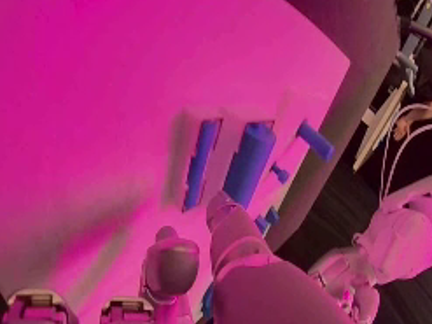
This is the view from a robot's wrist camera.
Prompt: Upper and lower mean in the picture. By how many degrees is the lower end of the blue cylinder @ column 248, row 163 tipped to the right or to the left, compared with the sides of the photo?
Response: 22° to the left.

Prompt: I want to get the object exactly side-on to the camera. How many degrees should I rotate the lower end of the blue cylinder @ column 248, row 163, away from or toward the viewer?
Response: Turn it 26° toward the viewer.

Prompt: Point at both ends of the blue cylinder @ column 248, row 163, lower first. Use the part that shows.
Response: column 233, row 200 and column 264, row 125

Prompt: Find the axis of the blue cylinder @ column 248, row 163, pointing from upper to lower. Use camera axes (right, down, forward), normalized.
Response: x=-0.32, y=0.82, z=0.48

